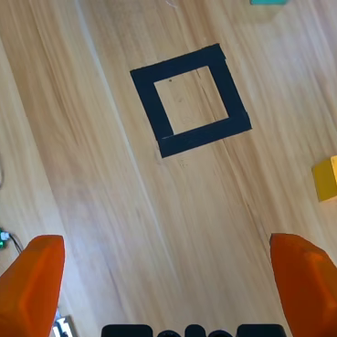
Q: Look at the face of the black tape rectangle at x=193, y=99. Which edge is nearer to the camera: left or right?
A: Left
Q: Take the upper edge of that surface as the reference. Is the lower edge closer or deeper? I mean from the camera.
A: Closer
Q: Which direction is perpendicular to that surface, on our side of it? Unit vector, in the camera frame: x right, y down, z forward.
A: x=0.08, y=-0.24, z=-0.97
